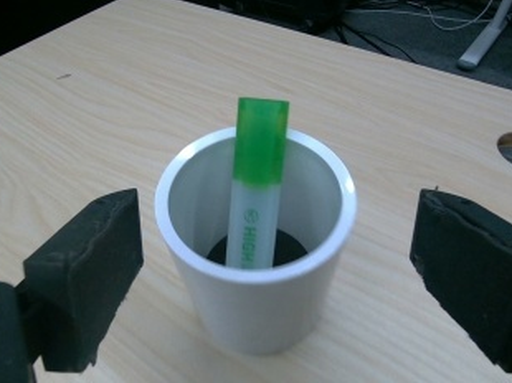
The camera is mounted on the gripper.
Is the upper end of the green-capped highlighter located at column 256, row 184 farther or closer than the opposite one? Closer
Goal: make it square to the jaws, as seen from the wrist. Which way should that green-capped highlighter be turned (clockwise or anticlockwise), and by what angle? Turn it 4 deg anticlockwise
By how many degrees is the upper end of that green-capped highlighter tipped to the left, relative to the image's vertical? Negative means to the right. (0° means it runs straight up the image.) -5
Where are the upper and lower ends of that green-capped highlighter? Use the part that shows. column 264, row 99 and column 248, row 269
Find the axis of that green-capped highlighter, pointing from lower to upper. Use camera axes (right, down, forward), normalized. [0.09, -0.94, -0.34]
